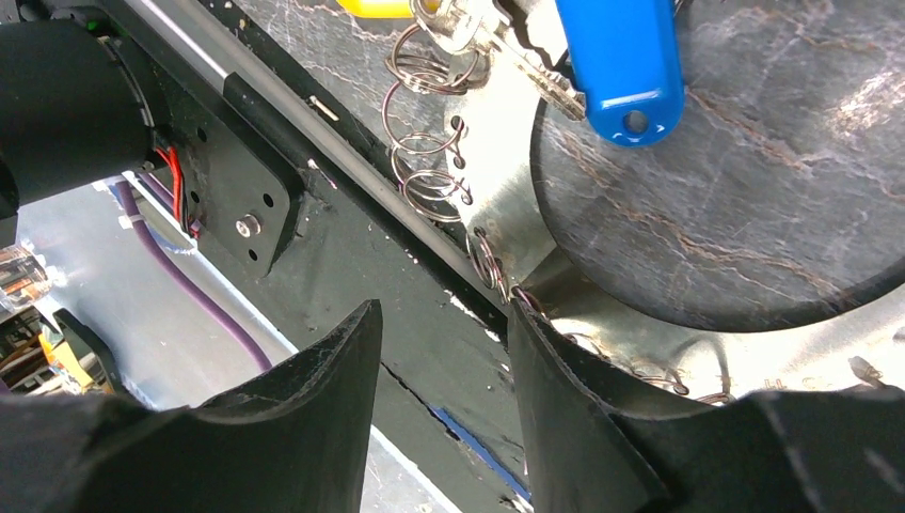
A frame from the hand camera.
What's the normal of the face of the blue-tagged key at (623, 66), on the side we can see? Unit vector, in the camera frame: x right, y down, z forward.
(-0.50, 0.58, -0.64)
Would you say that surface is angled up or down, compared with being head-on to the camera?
down
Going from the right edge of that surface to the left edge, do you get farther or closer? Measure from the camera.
farther
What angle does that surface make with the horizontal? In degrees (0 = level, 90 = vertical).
8 degrees
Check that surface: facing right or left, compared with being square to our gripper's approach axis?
left
